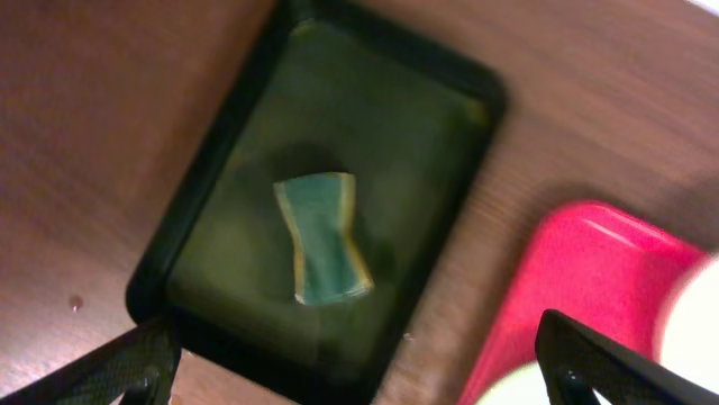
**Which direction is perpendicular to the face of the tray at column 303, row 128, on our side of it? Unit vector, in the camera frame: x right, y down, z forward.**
[0.04, -0.05, -1.00]

